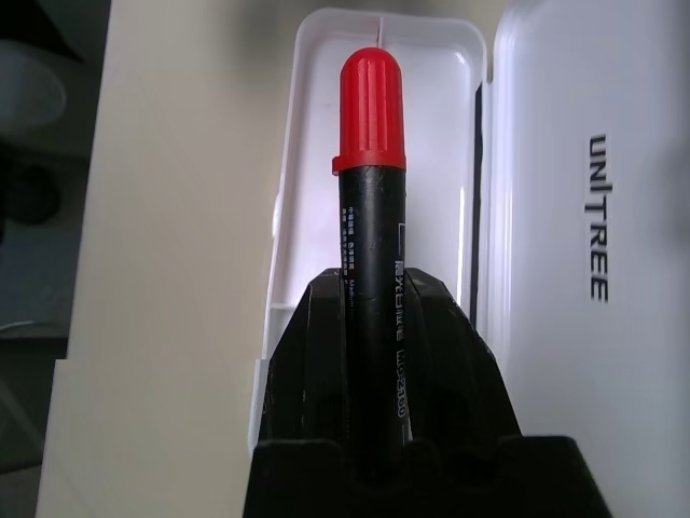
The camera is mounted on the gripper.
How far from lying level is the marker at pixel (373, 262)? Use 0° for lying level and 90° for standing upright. 7 degrees.
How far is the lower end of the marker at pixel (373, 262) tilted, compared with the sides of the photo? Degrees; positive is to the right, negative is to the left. 1
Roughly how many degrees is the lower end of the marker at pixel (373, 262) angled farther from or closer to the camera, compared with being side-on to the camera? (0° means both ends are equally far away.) 0 degrees.
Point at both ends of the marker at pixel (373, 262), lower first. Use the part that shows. (377, 479) and (368, 48)
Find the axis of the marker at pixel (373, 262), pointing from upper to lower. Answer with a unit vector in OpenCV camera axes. x=0.02, y=1.00, z=-0.01
